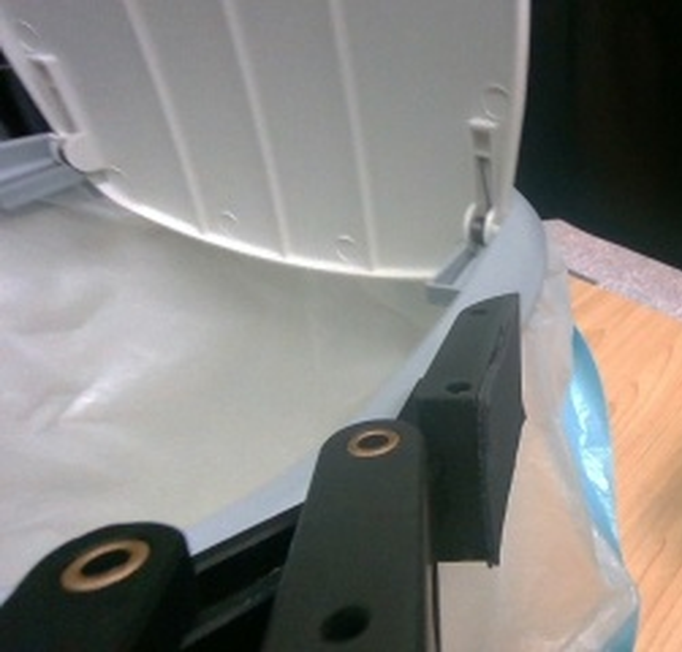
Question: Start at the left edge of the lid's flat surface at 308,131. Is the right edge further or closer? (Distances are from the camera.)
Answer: Closer

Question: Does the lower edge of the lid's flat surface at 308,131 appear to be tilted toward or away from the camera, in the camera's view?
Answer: Away from the camera

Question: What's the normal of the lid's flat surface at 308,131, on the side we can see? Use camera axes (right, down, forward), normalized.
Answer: (-0.57, 0.56, -0.61)

